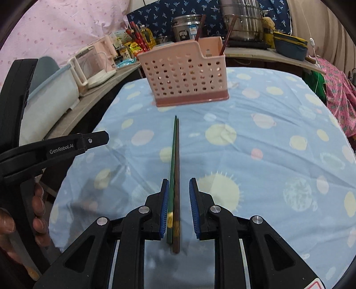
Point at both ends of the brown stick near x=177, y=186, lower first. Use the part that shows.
x=176, y=253 and x=177, y=118
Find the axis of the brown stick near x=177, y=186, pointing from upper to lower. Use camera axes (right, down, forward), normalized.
(-0.01, 0.73, -0.68)
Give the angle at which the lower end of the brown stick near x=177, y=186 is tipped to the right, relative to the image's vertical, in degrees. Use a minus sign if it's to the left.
-1
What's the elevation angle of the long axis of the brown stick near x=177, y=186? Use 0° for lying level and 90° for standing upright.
0 degrees
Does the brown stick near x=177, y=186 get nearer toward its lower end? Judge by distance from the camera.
yes
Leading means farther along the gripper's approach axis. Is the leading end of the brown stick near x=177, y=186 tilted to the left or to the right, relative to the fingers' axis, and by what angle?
0 degrees
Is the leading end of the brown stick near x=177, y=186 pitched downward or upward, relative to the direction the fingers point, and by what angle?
34 degrees upward
